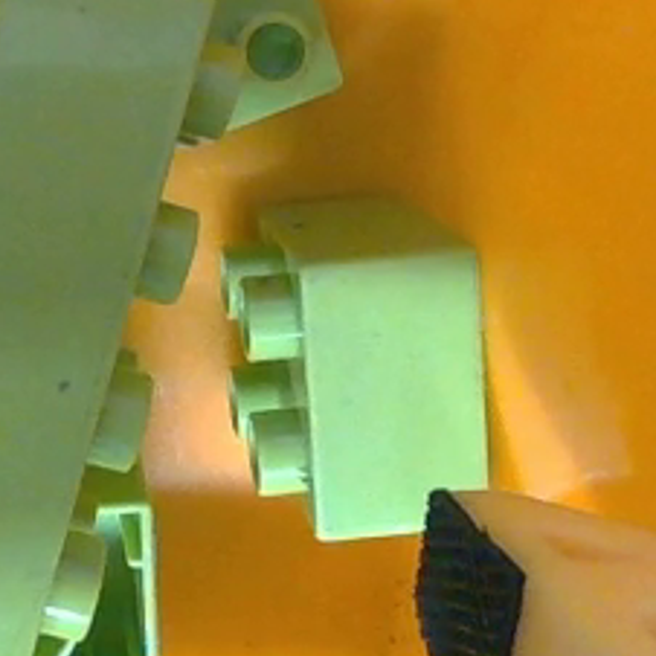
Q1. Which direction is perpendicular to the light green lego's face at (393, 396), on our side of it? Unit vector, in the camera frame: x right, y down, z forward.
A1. (0.34, 0.24, -0.91)

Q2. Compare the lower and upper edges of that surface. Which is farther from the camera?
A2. Lower

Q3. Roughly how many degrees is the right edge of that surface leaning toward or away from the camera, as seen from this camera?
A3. 24° away

